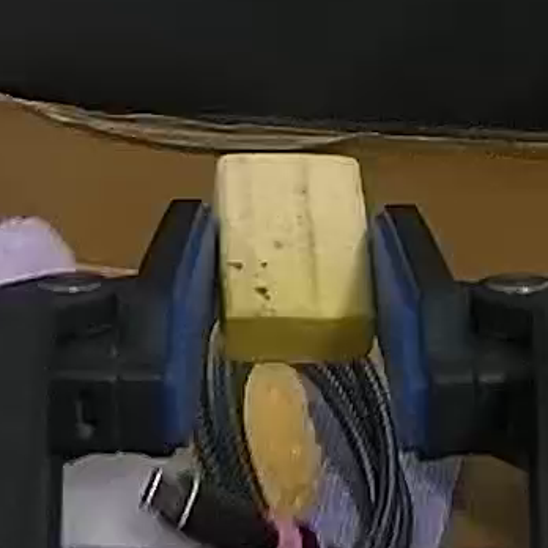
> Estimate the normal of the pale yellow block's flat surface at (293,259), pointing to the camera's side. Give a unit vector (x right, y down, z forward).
[0.02, -0.43, -0.90]
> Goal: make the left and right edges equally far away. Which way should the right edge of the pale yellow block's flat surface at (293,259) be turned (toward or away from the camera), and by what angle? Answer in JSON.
{"turn": "toward", "degrees": 2}
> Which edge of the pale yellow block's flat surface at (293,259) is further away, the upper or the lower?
Upper.
